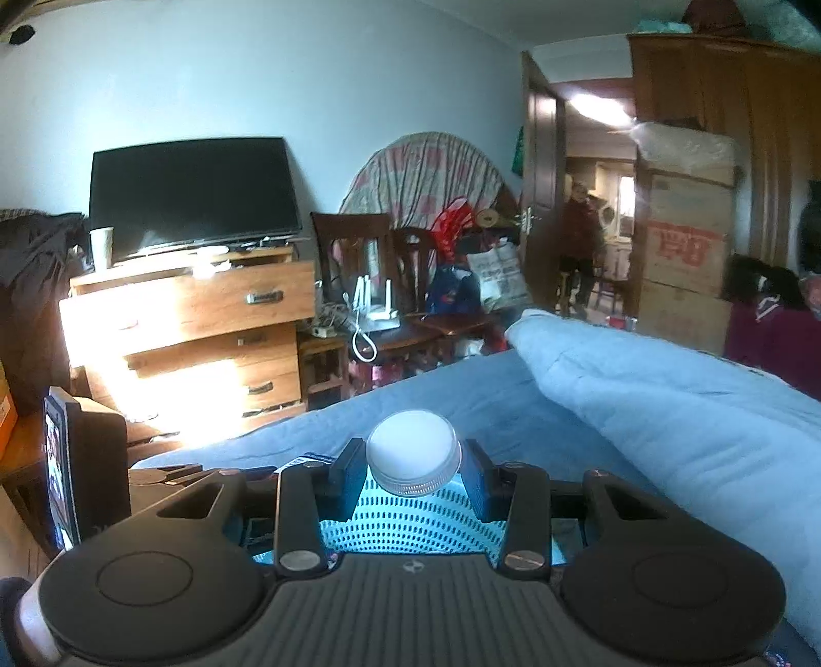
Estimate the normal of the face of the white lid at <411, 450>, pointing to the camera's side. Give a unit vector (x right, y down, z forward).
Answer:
[-0.14, -0.62, -0.77]
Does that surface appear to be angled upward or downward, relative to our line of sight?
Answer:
up
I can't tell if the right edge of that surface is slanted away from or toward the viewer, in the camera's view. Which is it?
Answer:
toward
